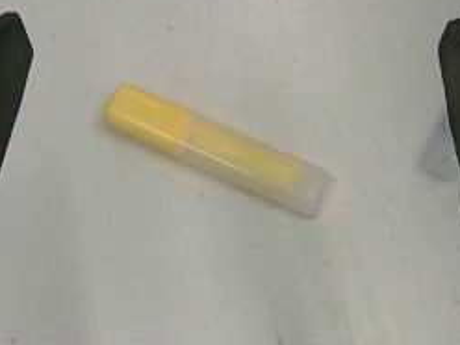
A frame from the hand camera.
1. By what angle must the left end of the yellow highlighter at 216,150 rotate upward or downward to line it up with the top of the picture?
turn it down by 25 degrees
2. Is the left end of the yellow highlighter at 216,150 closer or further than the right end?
further
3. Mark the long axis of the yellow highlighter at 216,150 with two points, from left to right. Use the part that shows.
108,100 and 326,200
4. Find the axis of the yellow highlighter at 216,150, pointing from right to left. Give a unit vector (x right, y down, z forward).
x=-0.90, y=-0.41, z=0.12
